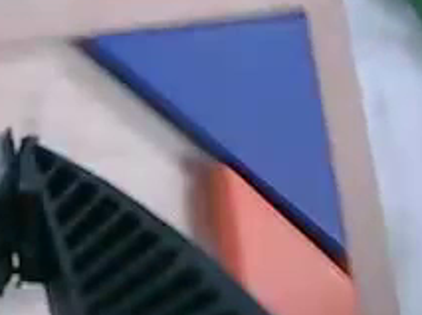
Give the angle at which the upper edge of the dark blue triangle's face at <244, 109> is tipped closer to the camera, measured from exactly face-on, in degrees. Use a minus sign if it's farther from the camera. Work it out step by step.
Normal (right, down, forward): (0.36, 0.01, -0.93)
Result: -3

